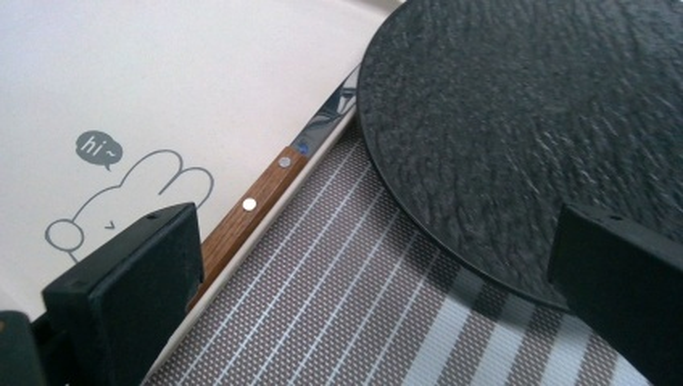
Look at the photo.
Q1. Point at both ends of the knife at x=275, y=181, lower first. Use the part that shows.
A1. x=178, y=298 and x=364, y=74

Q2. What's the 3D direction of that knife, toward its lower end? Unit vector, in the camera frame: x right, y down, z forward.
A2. [-0.53, 0.75, -0.40]

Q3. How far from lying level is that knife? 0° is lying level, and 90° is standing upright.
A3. 3 deg

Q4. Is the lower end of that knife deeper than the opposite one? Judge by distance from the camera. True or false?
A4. false

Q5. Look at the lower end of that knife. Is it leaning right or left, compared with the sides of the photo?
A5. left

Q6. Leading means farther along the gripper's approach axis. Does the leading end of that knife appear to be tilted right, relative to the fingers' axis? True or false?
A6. true

